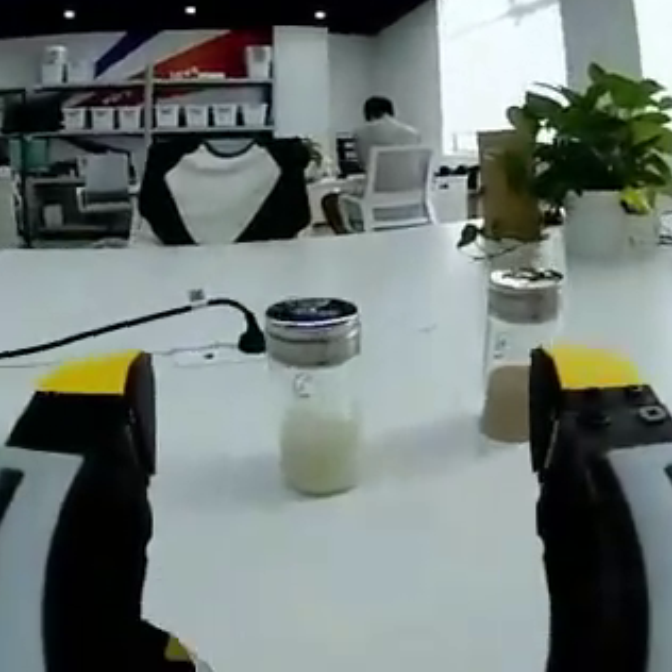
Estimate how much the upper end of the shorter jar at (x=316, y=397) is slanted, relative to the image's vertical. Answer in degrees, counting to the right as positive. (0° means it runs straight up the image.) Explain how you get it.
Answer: Ends: upper (x=310, y=298); lower (x=324, y=494)
Result: -4
